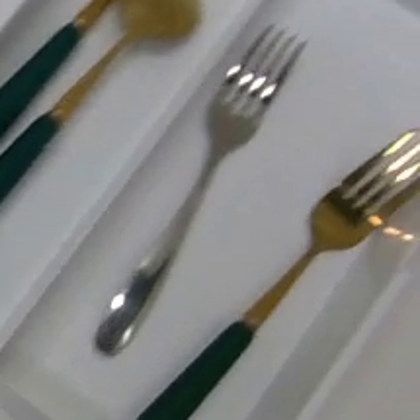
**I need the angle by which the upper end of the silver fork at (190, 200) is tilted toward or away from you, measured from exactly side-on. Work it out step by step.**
Ends: upper (284, 29); lower (105, 354)
Axis, lower to upper (right, down, forward): [0.40, -0.82, 0.41]
Result: 26° away

